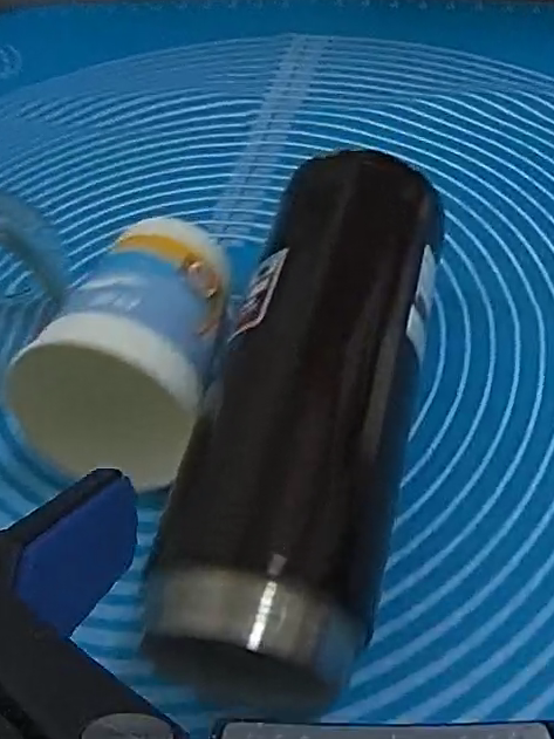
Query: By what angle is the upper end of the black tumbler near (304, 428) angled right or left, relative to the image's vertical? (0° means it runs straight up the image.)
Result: 14 deg right.
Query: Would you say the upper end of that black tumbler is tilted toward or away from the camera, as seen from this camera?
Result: Away from the camera.
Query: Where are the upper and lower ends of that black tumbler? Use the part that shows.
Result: (377, 152) and (235, 703)
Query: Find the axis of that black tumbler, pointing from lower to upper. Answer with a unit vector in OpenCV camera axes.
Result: x=0.23, y=-0.76, z=0.61
